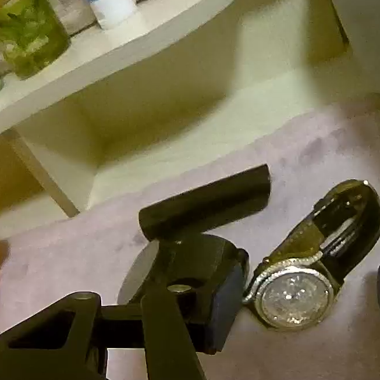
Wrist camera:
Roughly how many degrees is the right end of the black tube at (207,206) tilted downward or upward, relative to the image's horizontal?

up by 20°

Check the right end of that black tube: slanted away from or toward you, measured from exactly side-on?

toward

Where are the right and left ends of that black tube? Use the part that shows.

(274,181) and (141,230)

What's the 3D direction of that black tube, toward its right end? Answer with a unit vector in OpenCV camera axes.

[0.88, -0.34, -0.33]

